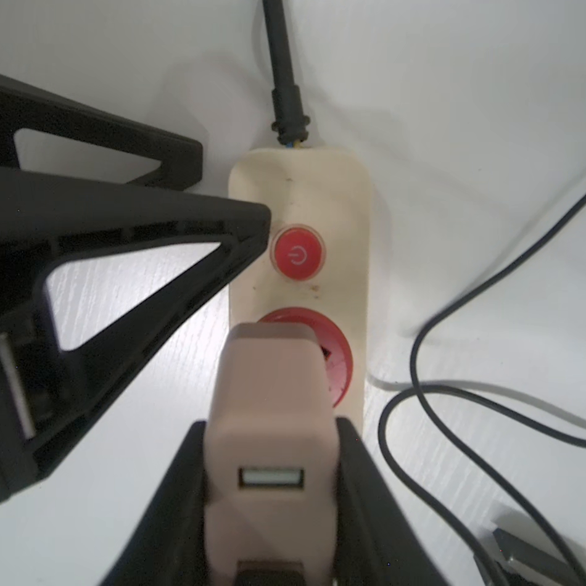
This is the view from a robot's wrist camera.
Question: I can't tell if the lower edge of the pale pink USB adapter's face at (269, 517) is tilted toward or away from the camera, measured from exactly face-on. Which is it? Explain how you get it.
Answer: Normal (right, down, forward): [0.08, 0.18, -0.98]
Result: Away

